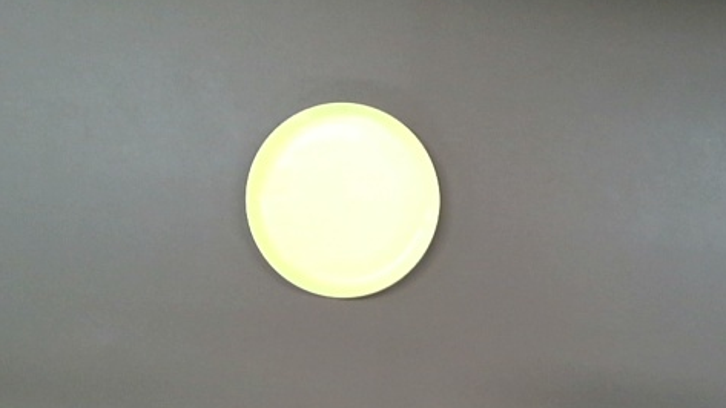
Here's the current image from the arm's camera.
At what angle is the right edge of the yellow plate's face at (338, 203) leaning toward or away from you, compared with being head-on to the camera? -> 7° toward
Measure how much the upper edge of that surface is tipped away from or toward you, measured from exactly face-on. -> 2° away
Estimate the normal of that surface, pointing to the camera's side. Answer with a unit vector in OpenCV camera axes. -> [-0.08, -0.03, -1.00]
